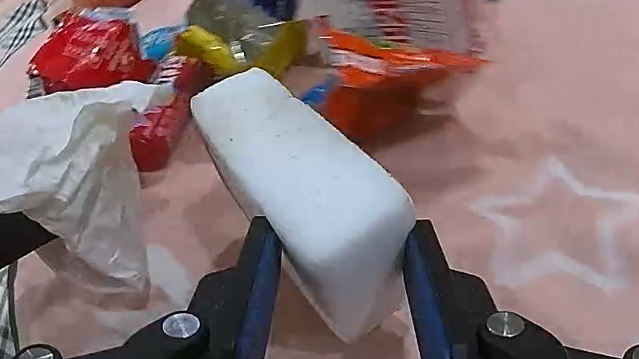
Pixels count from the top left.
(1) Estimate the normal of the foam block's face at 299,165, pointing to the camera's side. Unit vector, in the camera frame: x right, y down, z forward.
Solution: x=-0.14, y=-0.65, z=-0.74
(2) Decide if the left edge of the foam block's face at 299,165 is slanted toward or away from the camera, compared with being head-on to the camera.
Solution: Away from the camera.
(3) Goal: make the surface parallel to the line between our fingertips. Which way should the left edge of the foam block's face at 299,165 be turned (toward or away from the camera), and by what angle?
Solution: Turn it toward the camera by 7 degrees.
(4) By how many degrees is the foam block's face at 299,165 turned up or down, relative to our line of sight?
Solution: Up by 43 degrees.
